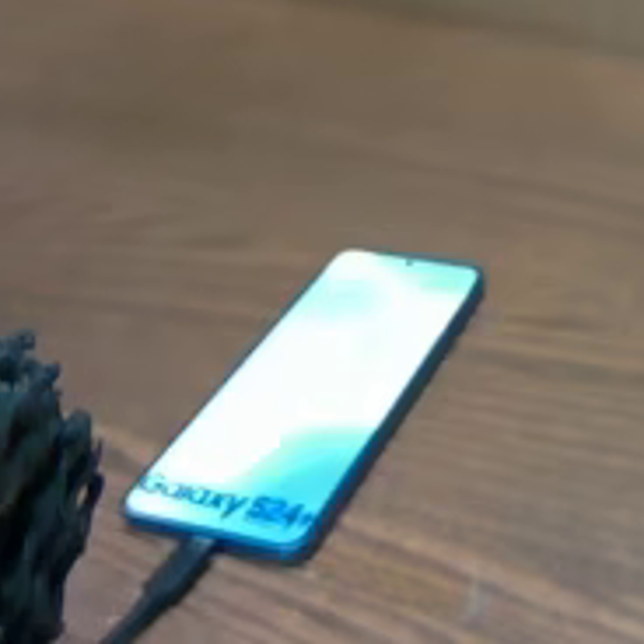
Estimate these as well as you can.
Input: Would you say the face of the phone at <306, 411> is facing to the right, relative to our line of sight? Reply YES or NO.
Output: NO
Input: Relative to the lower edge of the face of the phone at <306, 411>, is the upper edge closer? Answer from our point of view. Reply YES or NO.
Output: NO
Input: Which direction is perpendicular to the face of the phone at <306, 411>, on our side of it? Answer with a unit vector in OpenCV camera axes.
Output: (-0.19, -0.78, -0.60)
